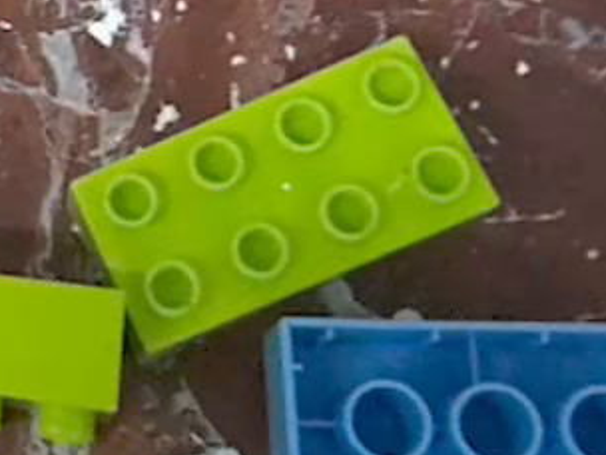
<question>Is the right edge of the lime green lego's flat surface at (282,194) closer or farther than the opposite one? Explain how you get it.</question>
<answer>Normal (right, down, forward): [0.17, -0.20, -0.96]
Result: farther</answer>
